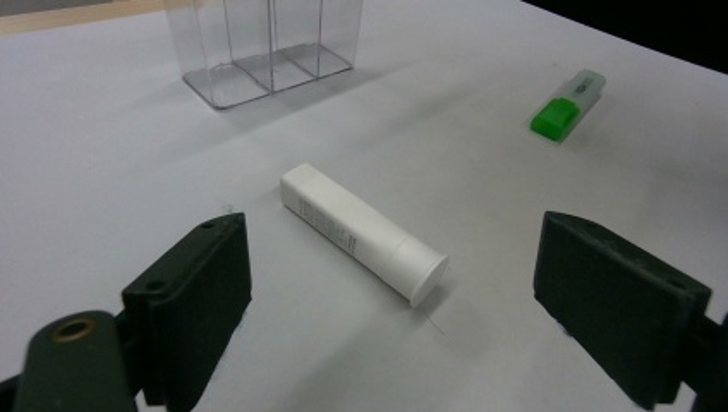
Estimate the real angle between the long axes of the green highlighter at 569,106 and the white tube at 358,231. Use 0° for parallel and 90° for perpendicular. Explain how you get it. Ends: lower 542,136; upper 597,72
Axis, upper to lower (right, down, forward): [-0.64, 0.53, -0.56]
Other ends: right 435,286; left 283,176
Other axis, left to right: [0.76, 0.51, -0.41]
Result: 89°
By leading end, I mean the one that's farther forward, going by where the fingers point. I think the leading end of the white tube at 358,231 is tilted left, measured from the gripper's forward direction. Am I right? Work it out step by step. Ends: left 283,176; right 435,286
Axis, right to left (right, down, forward): [-0.76, -0.51, 0.41]
Fingers: [0.00, -0.32, 0.95]
Result: yes
